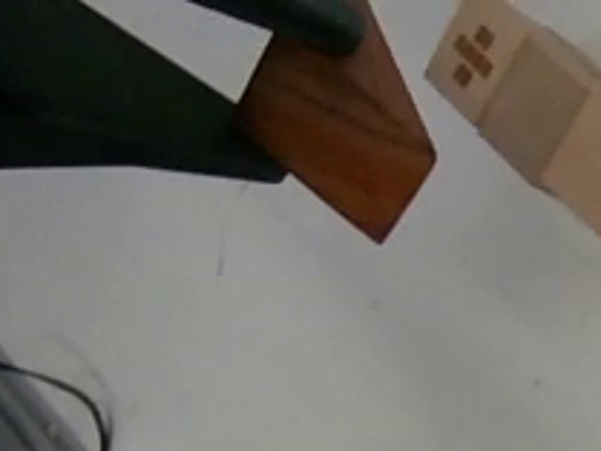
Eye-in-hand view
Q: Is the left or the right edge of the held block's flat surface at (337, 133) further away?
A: the left edge
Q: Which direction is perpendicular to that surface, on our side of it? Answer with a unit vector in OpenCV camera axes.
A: [-0.51, 0.04, -0.86]
